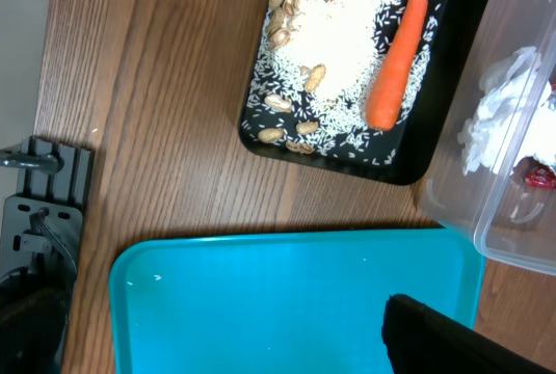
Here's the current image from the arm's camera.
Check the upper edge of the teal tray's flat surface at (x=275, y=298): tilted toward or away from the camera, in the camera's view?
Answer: Toward.
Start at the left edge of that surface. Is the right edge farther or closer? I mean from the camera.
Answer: Farther.
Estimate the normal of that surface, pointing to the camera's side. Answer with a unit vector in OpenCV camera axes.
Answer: (0.24, 0.23, -0.94)
